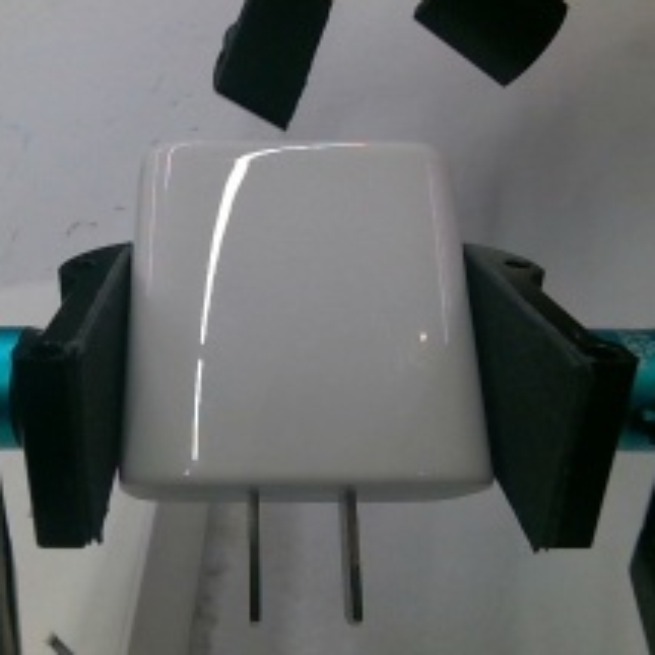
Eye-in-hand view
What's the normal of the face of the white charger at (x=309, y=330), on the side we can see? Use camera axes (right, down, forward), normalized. x=0.13, y=-0.30, z=-0.95
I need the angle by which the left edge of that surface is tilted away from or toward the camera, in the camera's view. 6 degrees toward
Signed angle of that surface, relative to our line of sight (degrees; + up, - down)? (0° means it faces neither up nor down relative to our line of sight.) 17
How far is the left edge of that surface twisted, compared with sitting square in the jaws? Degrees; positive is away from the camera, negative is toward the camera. 0
